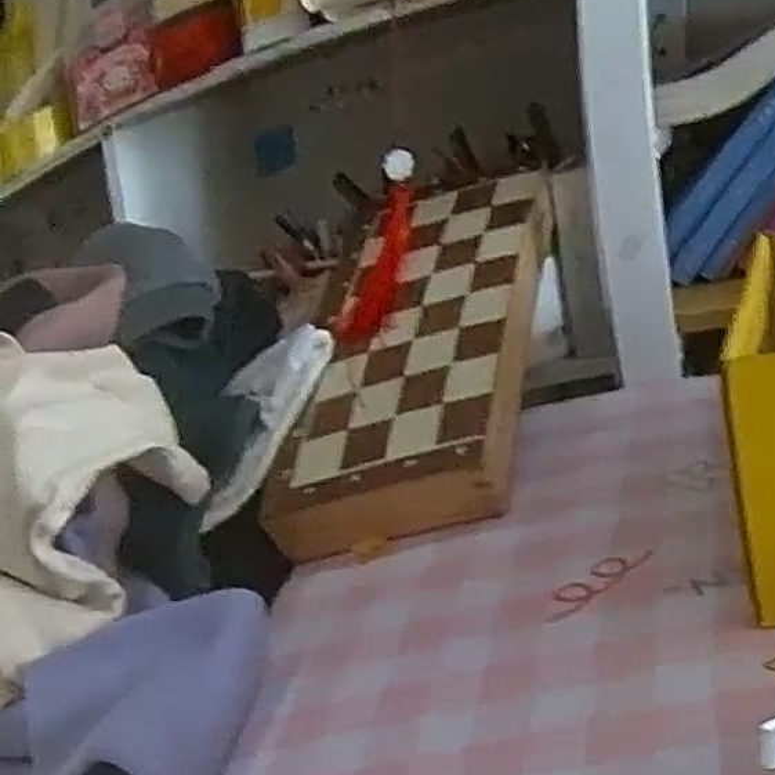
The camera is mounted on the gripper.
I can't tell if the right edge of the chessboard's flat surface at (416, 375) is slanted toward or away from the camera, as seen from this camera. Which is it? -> Toward the camera
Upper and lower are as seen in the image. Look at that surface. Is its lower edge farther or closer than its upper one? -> Closer
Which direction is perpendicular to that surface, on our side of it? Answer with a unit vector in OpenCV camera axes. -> x=-0.39, y=-0.68, z=-0.62
